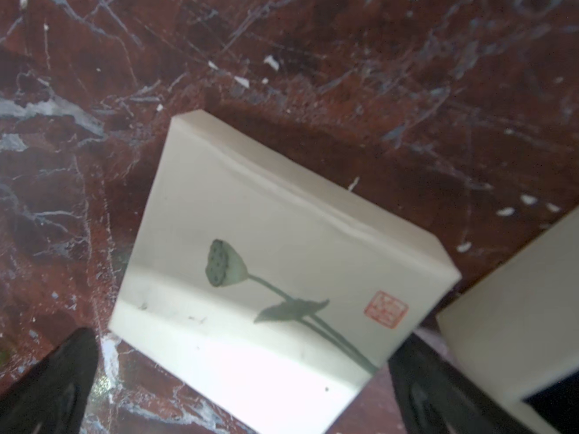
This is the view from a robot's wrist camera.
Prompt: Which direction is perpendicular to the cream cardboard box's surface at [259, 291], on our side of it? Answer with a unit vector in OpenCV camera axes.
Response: [-0.13, 0.38, -0.91]

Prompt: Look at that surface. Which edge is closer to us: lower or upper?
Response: The upper edge

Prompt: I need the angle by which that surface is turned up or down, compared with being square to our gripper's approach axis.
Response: 11 degrees up

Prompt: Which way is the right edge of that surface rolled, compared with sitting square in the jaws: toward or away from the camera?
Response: Toward the camera

